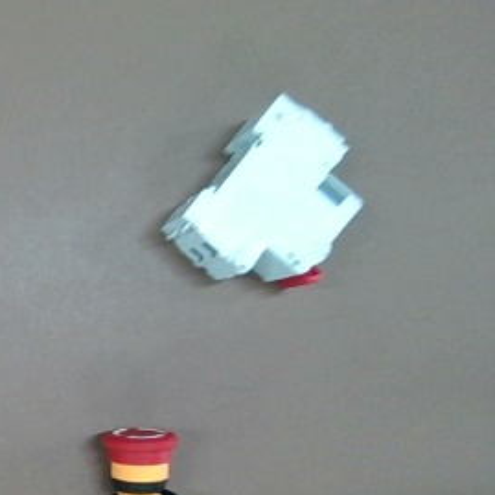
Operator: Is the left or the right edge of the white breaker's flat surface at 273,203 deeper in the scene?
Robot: The right edge
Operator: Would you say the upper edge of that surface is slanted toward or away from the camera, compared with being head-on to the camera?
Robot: Away from the camera
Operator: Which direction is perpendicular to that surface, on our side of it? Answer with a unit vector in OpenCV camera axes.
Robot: (0.38, -0.14, -0.91)
